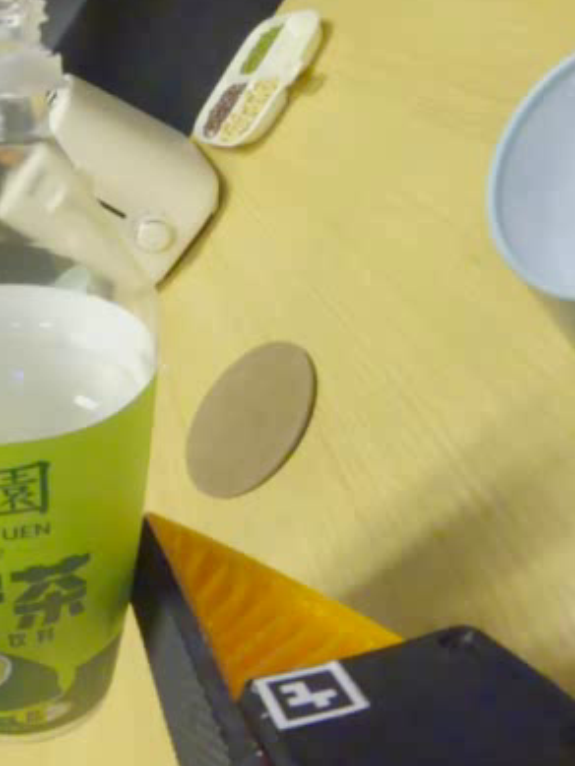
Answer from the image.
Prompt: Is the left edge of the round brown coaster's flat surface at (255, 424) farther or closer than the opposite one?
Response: farther

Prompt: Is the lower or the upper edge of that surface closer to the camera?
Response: the lower edge

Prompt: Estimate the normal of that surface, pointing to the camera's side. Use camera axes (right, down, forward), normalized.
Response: x=-0.71, y=-0.44, z=-0.55

